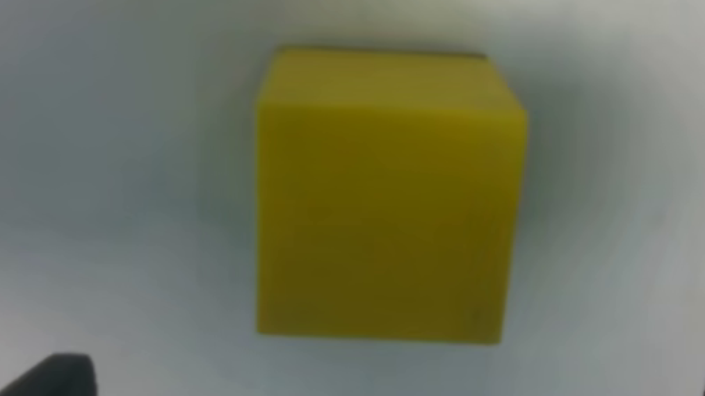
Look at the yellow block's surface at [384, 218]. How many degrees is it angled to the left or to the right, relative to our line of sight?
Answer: 5 degrees right
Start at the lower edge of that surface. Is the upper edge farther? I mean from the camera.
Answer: Nope
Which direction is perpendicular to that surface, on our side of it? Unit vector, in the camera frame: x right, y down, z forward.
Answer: (0.04, 0.40, -0.91)
